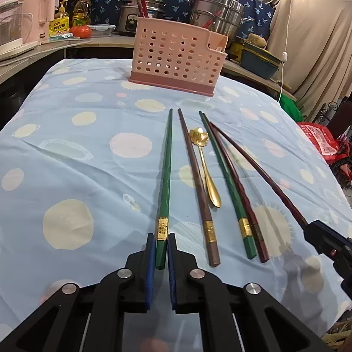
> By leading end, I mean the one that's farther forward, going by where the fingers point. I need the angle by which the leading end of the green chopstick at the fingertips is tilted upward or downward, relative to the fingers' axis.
34° up.
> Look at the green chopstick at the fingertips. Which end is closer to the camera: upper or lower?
Lower.
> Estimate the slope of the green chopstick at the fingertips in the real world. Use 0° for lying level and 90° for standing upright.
4°.
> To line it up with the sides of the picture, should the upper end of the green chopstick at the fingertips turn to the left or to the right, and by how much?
Turn it 4° left.
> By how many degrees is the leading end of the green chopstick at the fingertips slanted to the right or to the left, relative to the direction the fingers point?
5° right.
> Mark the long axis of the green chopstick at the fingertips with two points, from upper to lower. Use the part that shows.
(170, 108) and (159, 269)
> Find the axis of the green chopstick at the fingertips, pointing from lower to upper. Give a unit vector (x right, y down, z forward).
(0.01, -0.69, 0.72)
